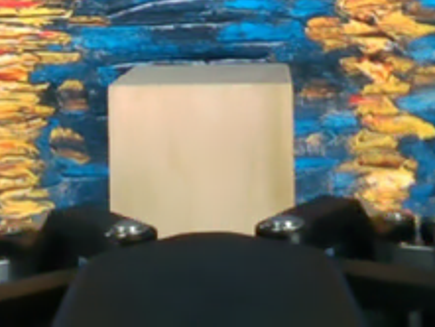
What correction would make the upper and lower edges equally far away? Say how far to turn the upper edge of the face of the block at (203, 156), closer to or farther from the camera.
Turn it farther from the camera by 12 degrees.
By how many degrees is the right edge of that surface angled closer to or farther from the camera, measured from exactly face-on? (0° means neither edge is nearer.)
Closer to the camera by 5 degrees.
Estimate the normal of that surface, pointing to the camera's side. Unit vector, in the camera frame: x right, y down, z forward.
[-0.07, 0.21, -0.98]
